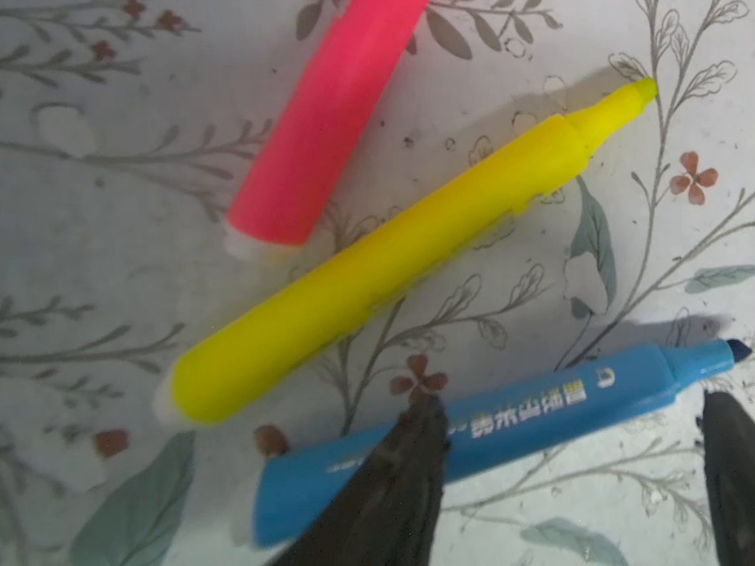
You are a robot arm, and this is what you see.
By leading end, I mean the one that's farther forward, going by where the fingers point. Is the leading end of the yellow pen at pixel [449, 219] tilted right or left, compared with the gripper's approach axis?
Right.
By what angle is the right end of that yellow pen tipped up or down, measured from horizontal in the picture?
Up by 34 degrees.
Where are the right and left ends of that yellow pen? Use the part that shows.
[654, 83] and [155, 414]
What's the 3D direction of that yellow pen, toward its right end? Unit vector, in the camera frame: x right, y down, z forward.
x=0.82, y=-0.52, z=-0.24
